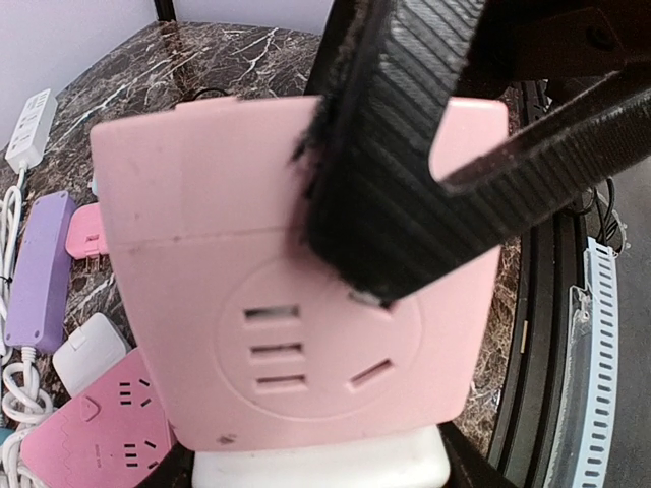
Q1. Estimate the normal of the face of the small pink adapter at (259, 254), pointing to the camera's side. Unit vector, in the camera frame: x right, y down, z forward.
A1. [0.12, 0.35, -0.93]

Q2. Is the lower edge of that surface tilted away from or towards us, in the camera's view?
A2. away

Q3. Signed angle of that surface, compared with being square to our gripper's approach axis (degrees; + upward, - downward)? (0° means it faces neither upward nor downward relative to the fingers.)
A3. 3

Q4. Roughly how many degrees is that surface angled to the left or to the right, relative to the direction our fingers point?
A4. 6 deg right

